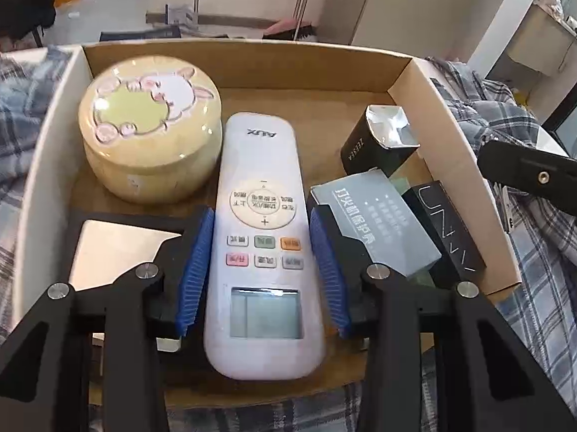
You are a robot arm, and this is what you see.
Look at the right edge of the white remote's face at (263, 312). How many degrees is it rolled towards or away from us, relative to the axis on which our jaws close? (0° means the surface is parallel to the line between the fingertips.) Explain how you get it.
Normal (right, down, forward): [0.23, -0.45, -0.86]
Line between the fingertips: [1.00, -0.01, 0.10]
Result: 9 degrees away from us
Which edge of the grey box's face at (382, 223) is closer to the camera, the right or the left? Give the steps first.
Normal (right, down, forward): [0.18, -0.49, -0.85]
Result: the left edge
